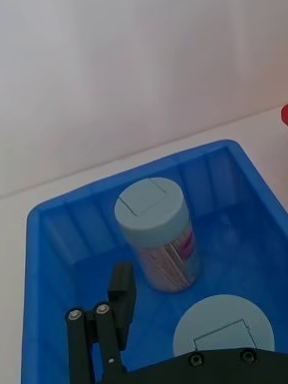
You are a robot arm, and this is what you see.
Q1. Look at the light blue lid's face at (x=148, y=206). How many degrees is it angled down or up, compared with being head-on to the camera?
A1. up by 43°

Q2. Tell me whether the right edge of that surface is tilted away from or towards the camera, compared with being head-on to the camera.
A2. towards the camera

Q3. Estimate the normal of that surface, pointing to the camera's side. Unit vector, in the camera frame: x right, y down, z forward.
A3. [-0.22, -0.69, -0.69]

